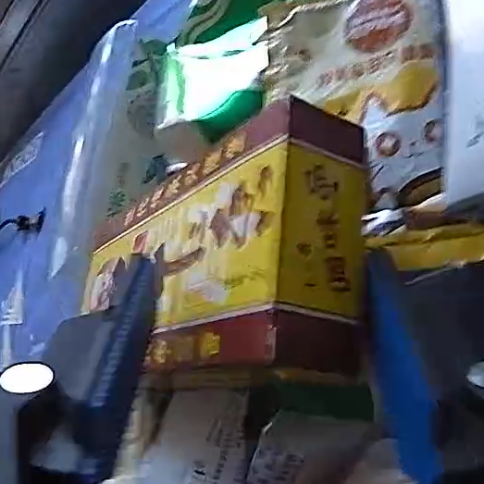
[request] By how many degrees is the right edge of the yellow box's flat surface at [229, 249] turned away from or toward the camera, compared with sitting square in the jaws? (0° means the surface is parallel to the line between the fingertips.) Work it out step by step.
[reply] Normal (right, down, forward): (-0.79, -0.27, -0.55)
Line between the fingertips: (1.00, 0.00, -0.02)
Result: 51 degrees toward
